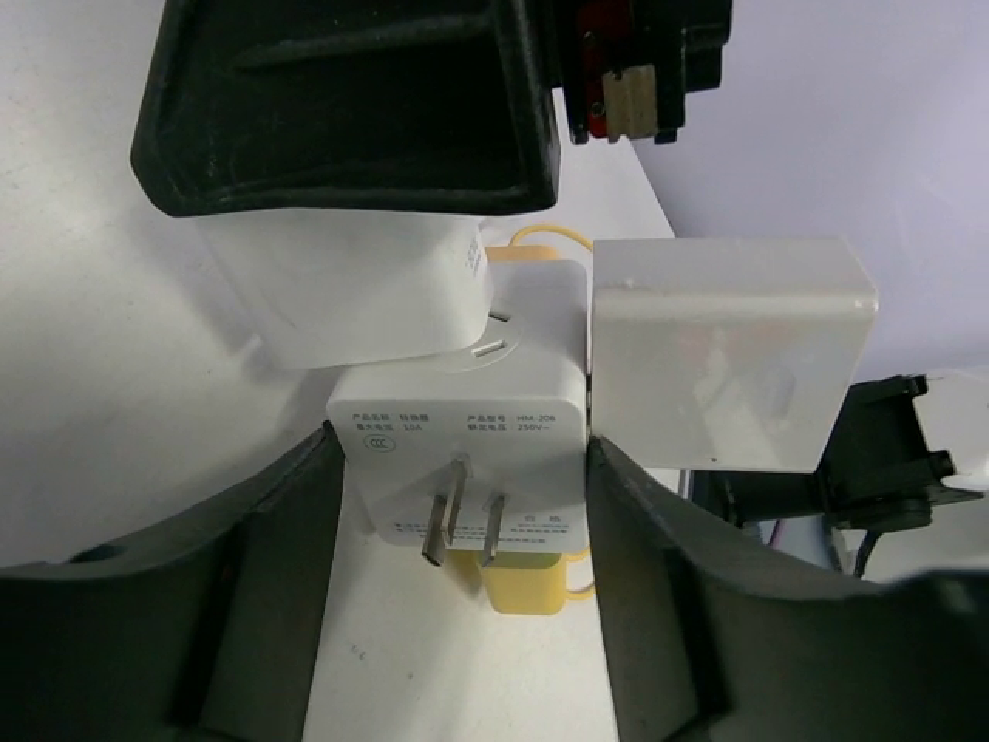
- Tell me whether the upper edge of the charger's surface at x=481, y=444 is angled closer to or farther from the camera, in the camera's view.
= closer
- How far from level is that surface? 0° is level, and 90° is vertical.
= 79°
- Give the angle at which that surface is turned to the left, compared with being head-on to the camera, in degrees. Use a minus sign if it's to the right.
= 10
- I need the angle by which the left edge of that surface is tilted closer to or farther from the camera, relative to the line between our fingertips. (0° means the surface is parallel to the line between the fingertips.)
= farther by 5°
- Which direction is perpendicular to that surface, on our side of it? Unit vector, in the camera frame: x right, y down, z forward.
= [-0.10, 0.63, -0.77]
